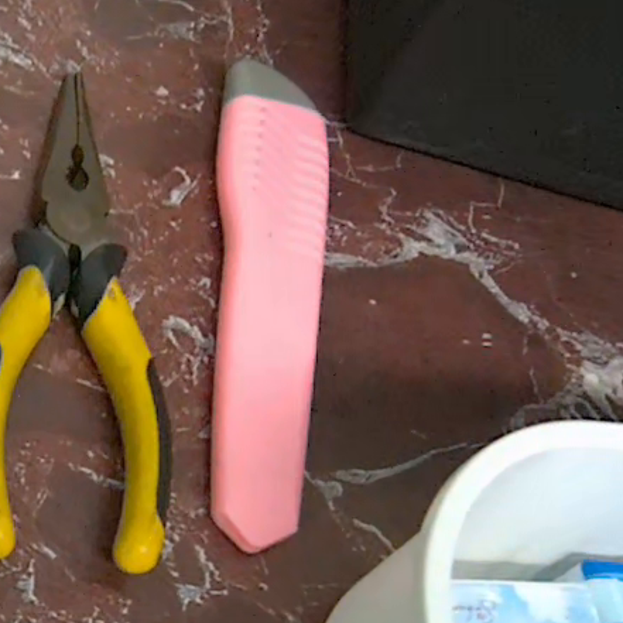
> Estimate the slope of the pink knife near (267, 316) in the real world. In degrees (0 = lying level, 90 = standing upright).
4°
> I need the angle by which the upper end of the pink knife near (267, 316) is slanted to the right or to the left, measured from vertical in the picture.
3° right
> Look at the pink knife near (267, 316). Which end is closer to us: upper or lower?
Lower
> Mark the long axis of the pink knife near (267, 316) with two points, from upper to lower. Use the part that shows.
(279, 53) and (256, 551)
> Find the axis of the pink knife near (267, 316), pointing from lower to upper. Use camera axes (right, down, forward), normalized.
[-0.02, -0.83, 0.56]
